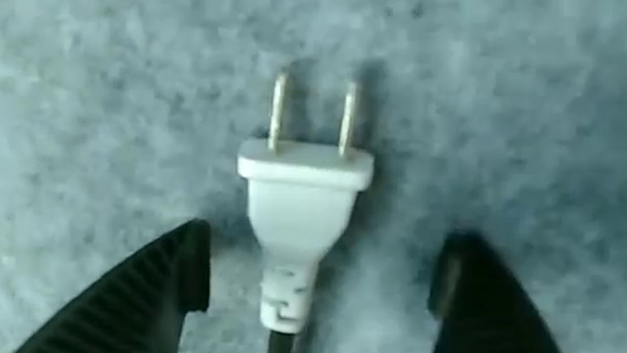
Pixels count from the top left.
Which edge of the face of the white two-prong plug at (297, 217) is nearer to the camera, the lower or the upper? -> the upper edge
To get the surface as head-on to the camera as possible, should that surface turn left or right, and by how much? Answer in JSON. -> {"turn": "right", "degrees": 6}
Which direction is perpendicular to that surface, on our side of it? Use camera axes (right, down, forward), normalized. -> (-0.06, 0.44, -0.90)
